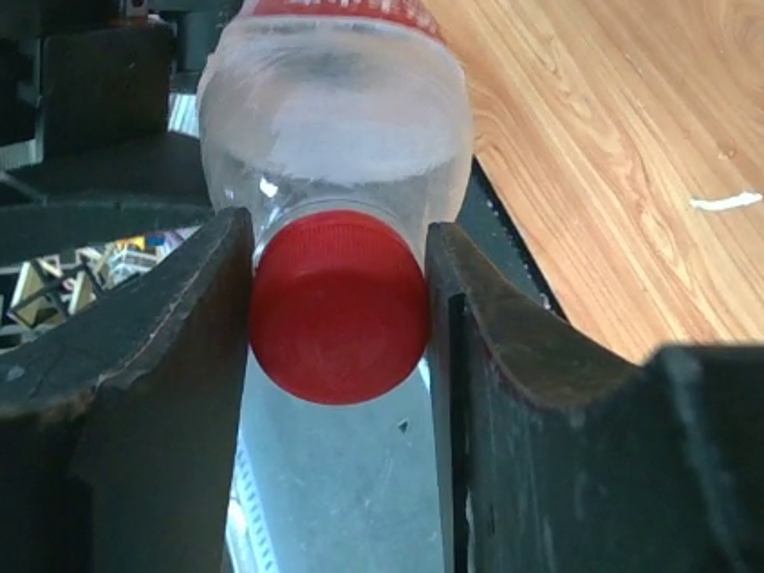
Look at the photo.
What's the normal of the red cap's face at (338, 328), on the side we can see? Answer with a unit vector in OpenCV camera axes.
(-0.02, 0.49, -0.87)
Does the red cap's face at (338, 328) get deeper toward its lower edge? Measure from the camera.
yes
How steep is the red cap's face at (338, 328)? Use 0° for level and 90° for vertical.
61°
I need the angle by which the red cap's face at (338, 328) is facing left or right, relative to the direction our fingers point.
left by 1°
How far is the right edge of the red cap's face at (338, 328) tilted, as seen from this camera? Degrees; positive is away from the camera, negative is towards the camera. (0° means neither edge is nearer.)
-5
